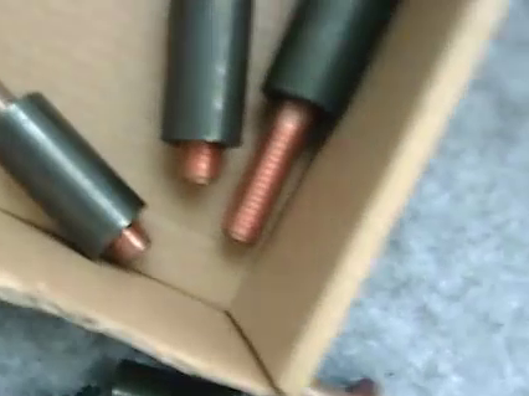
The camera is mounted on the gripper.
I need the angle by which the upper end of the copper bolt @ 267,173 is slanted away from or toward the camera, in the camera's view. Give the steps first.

Ends: upper 301,101; lower 236,241
Axis, lower to upper (right, down, forward): (0.41, -0.91, -0.01)
Result: away from the camera by 2 deg

